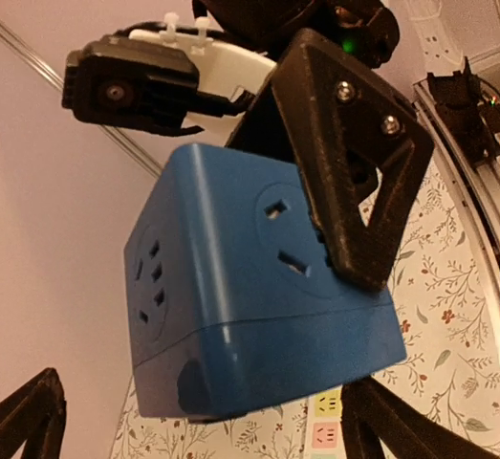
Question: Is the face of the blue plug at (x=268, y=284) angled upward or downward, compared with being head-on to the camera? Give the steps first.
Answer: Normal (right, down, forward): (0.47, -0.43, -0.77)
Result: up

